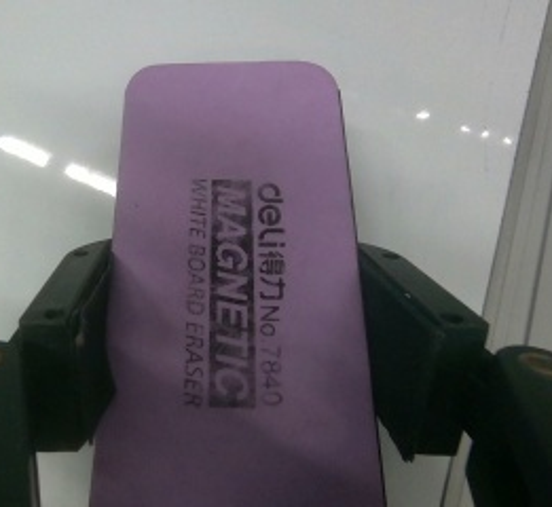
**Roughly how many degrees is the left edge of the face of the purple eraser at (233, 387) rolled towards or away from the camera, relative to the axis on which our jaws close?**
Away by 4 deg.

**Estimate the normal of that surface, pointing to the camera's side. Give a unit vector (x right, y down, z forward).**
[0.12, -0.28, -0.95]

